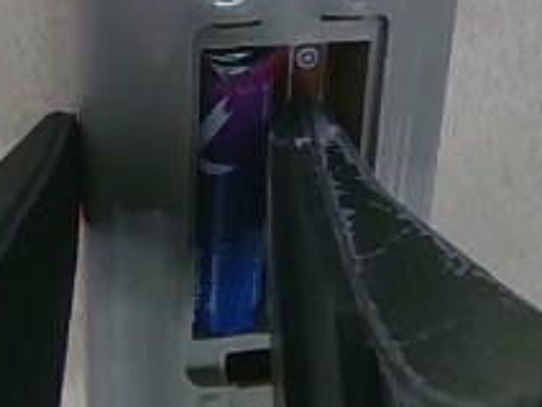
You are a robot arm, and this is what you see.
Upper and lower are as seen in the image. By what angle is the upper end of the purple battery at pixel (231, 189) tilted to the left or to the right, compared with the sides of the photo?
2 degrees to the right.
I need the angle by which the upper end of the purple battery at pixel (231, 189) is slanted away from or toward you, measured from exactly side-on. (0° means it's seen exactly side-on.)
36 degrees toward me.
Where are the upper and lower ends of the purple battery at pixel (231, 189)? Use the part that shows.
(237, 48) and (225, 337)
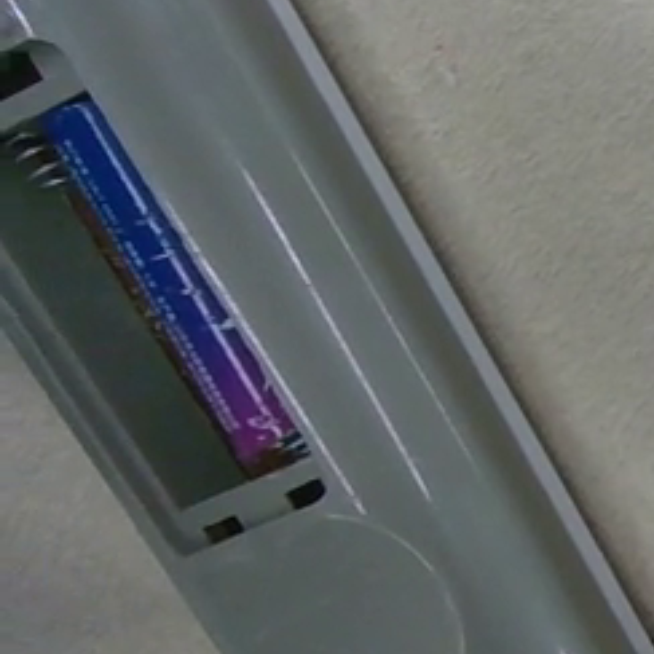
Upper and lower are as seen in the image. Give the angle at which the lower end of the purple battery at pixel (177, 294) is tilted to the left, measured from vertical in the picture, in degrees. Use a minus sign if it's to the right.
-32
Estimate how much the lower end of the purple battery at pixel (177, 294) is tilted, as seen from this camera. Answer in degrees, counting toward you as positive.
8
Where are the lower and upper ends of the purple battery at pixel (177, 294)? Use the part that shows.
(283, 463) and (56, 104)
